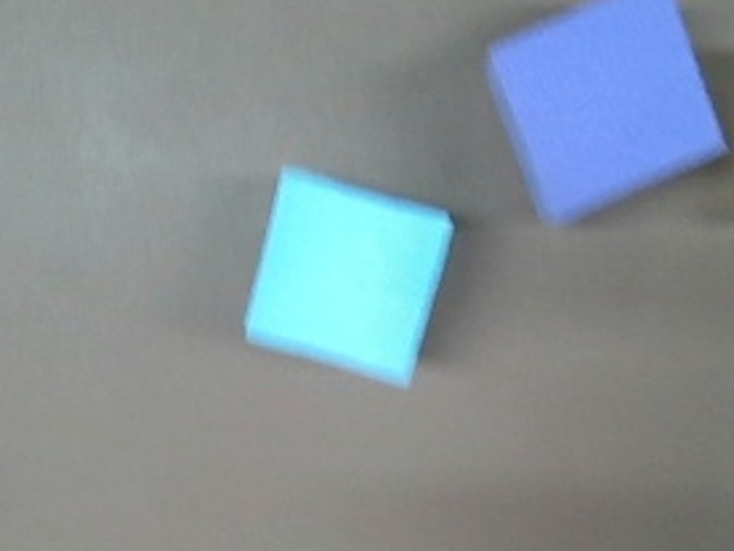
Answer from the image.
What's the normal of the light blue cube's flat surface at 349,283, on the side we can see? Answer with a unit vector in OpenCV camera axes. [-0.03, 0.04, -1.00]
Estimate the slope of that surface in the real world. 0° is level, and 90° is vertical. 1 deg.
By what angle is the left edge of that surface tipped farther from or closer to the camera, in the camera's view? Farther from the camera by 3 deg.
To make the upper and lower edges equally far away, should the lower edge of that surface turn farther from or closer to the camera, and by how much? Turn it closer to the camera by 3 deg.
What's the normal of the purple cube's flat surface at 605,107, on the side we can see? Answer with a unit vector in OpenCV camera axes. [-0.06, 0.06, -1.00]
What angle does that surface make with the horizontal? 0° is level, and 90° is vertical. 0 deg.
